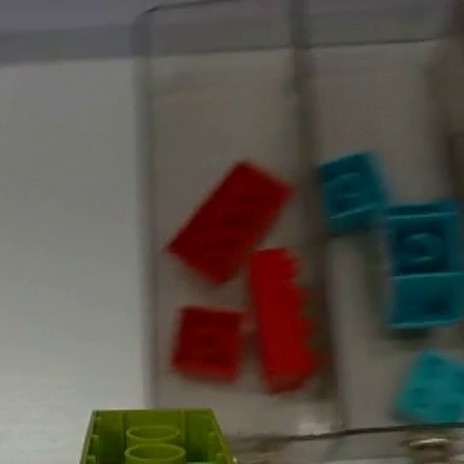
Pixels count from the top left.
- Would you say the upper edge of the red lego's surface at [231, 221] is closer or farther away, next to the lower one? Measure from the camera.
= farther away
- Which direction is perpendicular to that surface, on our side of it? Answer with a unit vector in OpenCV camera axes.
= x=-0.03, y=-0.41, z=-0.91
